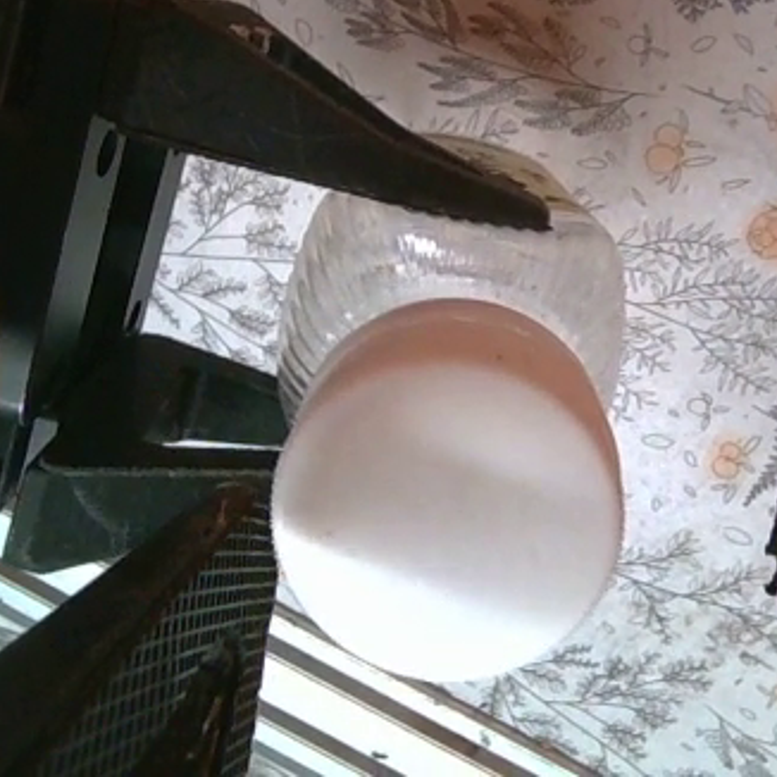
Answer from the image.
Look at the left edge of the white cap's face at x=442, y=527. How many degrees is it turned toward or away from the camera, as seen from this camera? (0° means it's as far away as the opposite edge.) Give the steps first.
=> Normal (right, down, forward): x=-0.08, y=0.30, z=-0.95
Result: Away from the camera by 1°.
